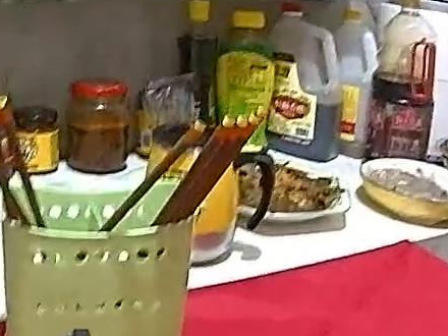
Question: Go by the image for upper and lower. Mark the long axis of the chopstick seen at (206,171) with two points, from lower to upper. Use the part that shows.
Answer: (163,230) and (247,112)

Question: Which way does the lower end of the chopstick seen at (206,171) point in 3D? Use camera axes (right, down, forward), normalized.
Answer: [-0.46, 0.60, 0.66]

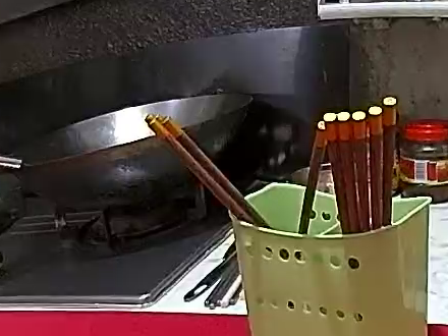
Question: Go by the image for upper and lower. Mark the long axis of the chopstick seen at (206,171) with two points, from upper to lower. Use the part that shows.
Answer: (152,111) and (261,231)

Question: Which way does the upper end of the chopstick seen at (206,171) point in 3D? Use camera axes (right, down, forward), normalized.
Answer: [-0.63, -0.69, -0.37]

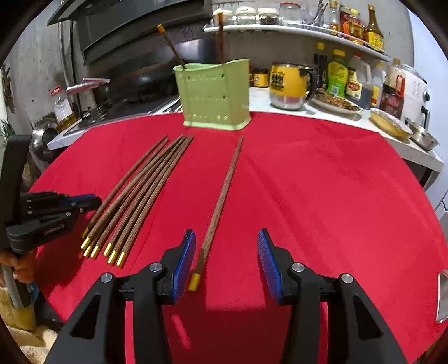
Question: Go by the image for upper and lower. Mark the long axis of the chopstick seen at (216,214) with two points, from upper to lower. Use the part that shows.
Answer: (242,136) and (191,291)

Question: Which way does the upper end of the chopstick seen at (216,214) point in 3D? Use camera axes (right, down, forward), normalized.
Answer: [0.23, -0.67, 0.71]

